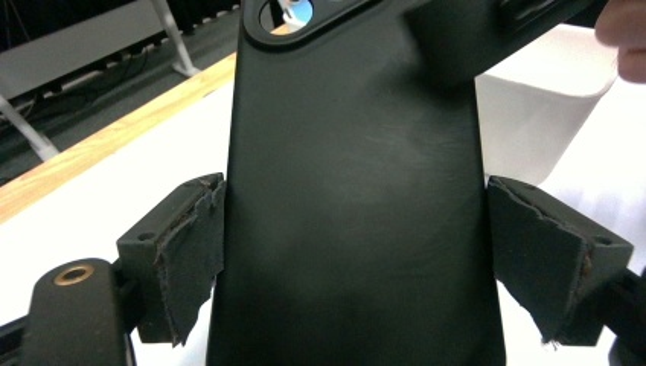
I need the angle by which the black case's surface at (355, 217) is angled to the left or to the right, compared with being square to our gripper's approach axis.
0 deg
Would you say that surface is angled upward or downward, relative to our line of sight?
Upward
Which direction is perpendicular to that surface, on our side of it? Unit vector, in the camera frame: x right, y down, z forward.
[0.00, -0.25, -0.97]
